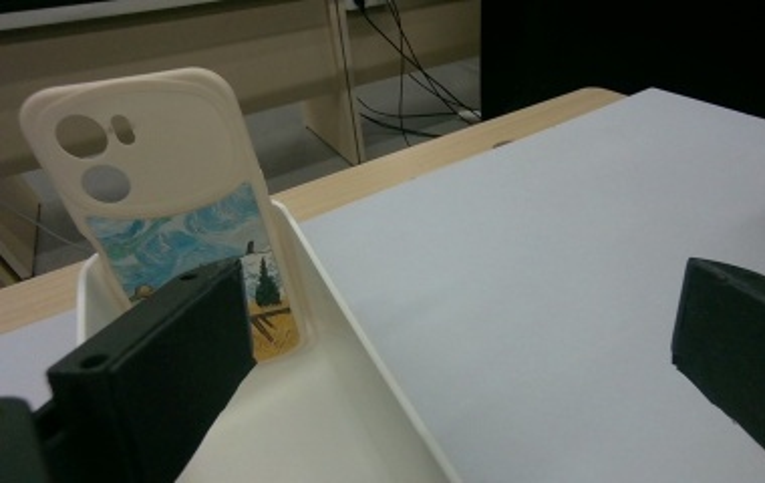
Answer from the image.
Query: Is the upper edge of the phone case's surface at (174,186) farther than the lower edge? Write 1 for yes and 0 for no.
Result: 0
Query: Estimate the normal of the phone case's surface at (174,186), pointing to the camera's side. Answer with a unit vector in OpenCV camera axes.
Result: [0.27, 0.45, -0.85]
